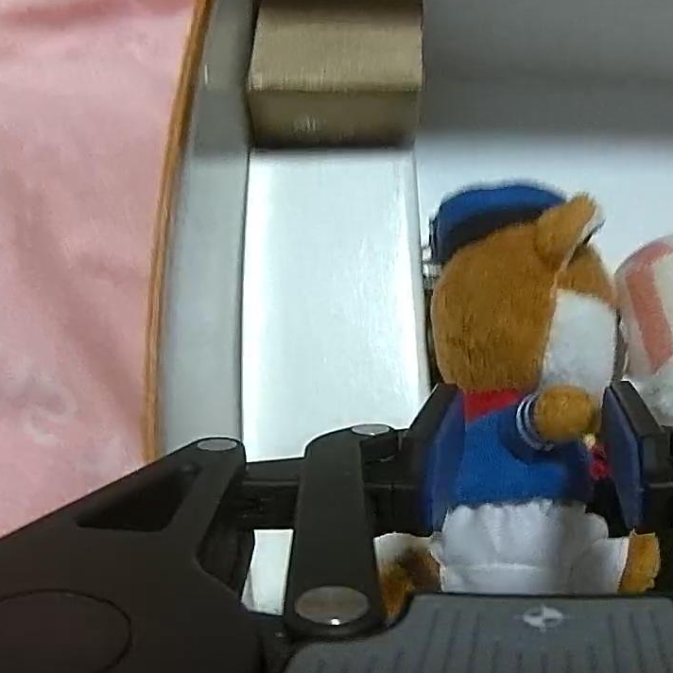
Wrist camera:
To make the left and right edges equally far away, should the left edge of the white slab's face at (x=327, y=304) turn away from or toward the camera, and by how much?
Turn it 3 degrees toward the camera.

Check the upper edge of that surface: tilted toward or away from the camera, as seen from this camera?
Away.

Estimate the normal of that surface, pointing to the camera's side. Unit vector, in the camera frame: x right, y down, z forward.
[-0.05, -0.31, -0.95]

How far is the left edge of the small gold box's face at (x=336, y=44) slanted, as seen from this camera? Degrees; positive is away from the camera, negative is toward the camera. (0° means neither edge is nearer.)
-1

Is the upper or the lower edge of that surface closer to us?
Lower.

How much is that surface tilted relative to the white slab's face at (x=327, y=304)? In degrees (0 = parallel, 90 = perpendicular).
3 degrees.

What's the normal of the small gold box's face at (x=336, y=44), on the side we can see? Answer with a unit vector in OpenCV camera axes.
[-0.01, -0.28, -0.96]

